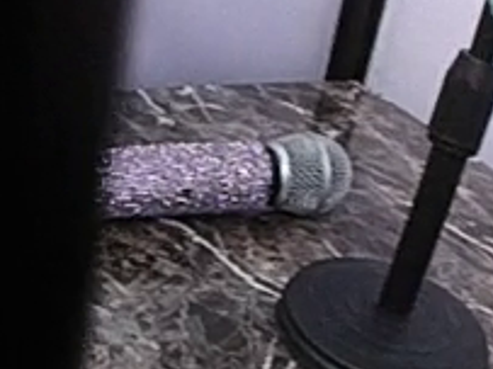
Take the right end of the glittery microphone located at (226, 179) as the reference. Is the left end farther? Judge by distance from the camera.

no

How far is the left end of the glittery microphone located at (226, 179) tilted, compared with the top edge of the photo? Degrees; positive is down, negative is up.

2

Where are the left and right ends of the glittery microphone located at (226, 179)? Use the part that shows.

(103, 185) and (349, 176)

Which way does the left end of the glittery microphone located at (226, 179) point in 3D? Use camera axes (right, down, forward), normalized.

[-0.92, 0.03, -0.39]

